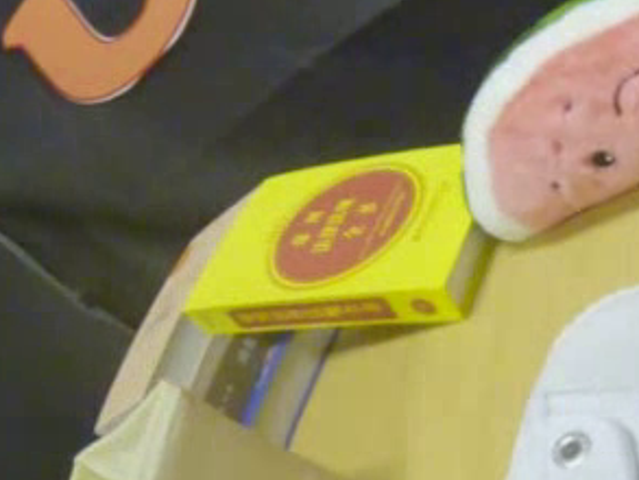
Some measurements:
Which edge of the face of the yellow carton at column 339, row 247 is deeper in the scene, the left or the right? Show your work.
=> Normal (right, down, forward): x=-0.49, y=-0.67, z=-0.56
Result: left
